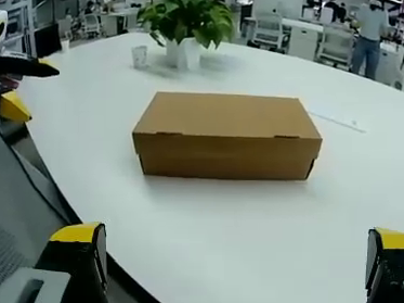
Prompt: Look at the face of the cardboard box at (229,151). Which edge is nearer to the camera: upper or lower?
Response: Upper

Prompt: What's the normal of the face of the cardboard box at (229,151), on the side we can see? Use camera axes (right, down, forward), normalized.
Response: (-0.09, 0.63, -0.77)

